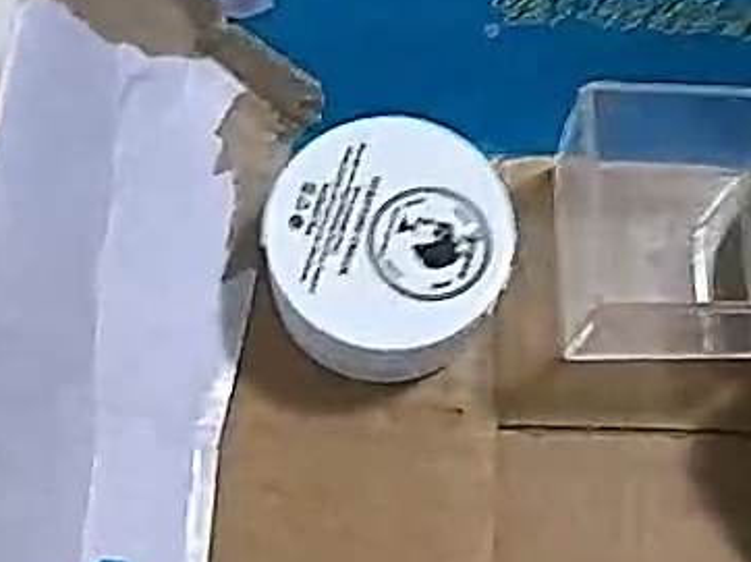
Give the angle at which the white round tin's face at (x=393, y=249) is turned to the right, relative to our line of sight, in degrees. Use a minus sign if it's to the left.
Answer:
2
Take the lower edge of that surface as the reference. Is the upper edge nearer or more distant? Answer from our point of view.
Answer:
More distant.
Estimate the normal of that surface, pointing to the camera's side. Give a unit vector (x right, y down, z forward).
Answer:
(0.03, -0.29, -0.96)
